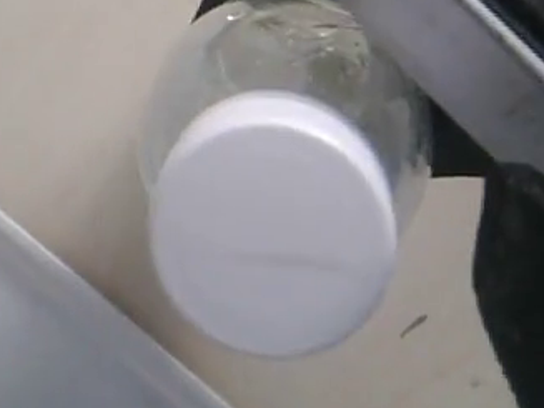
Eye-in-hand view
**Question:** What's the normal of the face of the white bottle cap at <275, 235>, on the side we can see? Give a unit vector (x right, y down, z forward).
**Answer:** [0.03, 0.10, -0.99]

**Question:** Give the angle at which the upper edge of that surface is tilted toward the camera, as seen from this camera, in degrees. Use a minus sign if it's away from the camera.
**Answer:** 8

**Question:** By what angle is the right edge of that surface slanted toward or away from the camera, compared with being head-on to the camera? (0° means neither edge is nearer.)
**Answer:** away by 2°

